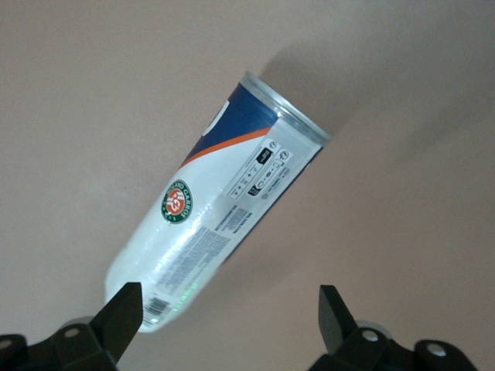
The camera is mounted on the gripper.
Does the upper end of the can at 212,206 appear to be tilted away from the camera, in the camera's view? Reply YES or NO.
NO
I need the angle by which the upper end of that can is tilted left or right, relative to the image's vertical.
37 degrees right
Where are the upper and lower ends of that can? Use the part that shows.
291,103 and 126,321
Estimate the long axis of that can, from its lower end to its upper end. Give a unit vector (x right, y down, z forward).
[0.59, -0.75, -0.30]
